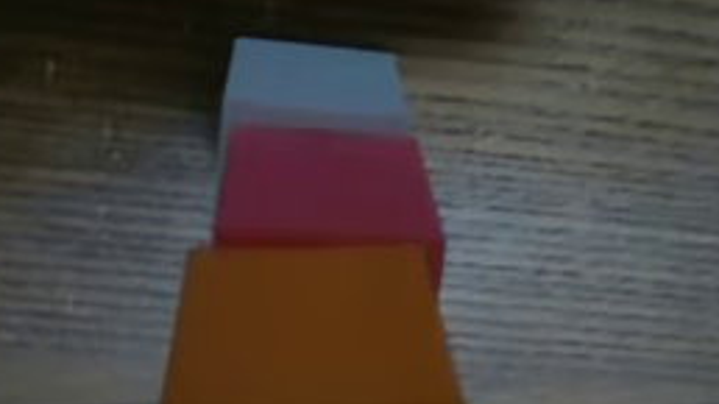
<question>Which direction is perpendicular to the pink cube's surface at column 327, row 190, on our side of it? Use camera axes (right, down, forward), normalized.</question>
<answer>(0.08, -0.82, -0.56)</answer>
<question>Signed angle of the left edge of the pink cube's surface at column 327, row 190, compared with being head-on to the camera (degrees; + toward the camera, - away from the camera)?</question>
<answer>7</answer>
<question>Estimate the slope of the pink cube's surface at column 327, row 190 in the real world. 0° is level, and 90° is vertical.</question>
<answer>83 degrees.</answer>
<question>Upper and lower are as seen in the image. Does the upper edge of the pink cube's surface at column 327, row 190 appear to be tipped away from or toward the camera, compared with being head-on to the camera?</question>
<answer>Away.</answer>
